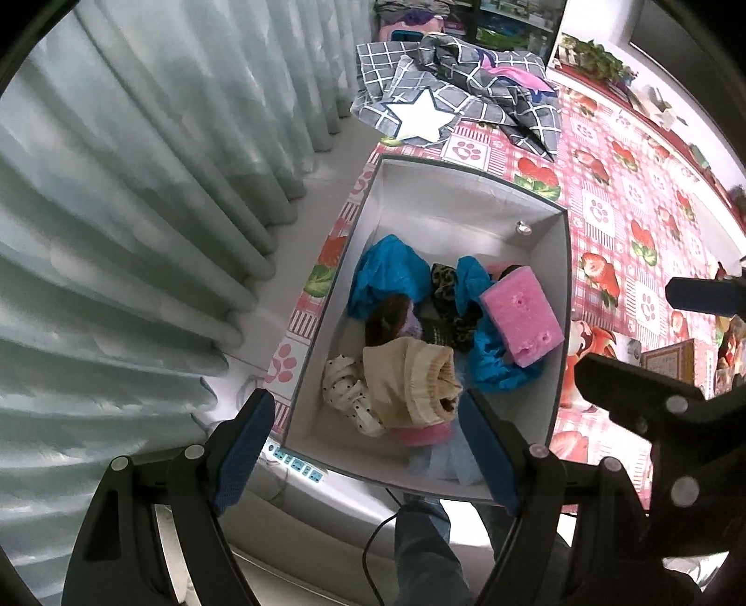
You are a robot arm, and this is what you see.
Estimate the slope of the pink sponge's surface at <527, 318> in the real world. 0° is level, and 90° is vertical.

11 deg

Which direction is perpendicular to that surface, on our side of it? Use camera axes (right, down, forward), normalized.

[-0.16, -0.16, -0.97]

